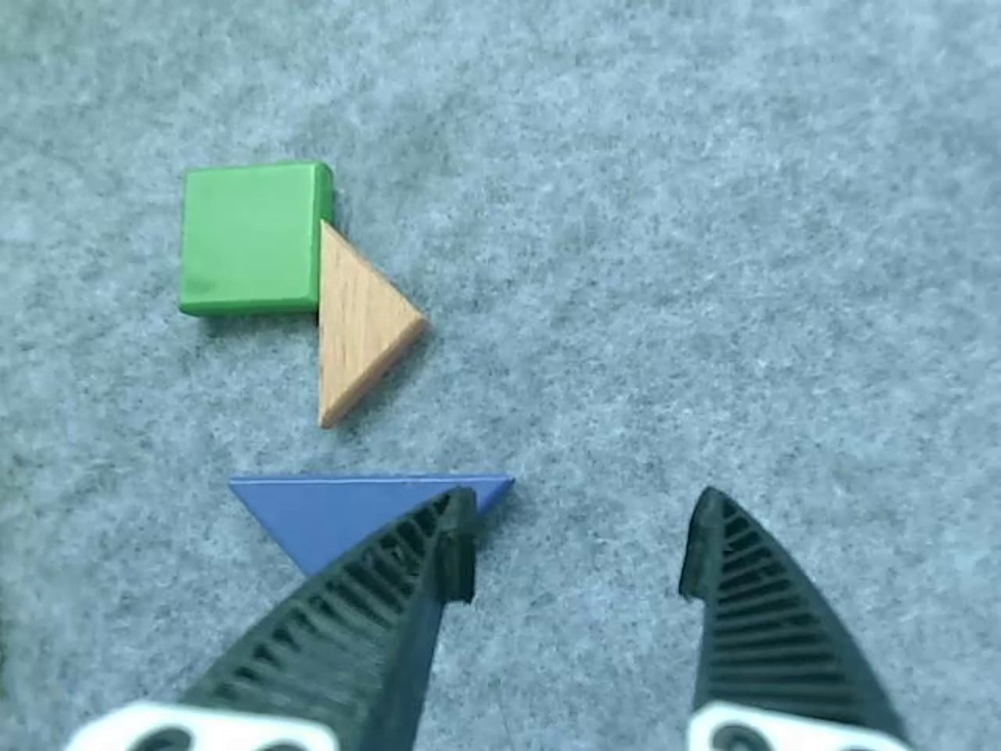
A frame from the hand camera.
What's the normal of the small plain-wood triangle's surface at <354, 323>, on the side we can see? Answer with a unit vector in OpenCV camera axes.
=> [-0.17, -0.11, -0.98]
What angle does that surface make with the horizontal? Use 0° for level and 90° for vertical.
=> 1°.
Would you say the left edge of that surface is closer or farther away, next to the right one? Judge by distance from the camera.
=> Farther away.
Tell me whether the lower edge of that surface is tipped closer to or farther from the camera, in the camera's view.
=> Closer.
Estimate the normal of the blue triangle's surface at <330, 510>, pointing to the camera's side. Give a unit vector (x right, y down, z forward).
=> [-0.18, -0.09, -0.98]
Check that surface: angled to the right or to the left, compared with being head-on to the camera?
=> Left.
